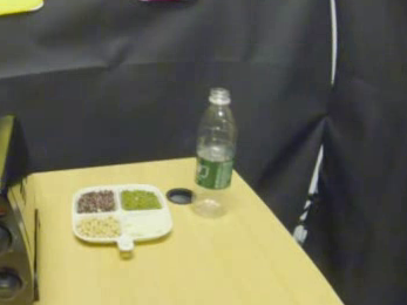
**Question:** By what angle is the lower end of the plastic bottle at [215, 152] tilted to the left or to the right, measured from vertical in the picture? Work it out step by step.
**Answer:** Ends: lower [206, 216]; upper [219, 88]
Result: left by 6°

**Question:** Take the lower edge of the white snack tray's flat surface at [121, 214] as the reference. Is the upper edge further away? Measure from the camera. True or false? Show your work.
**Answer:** Normal (right, down, forward): x=0.10, y=-0.87, z=-0.48
Result: true

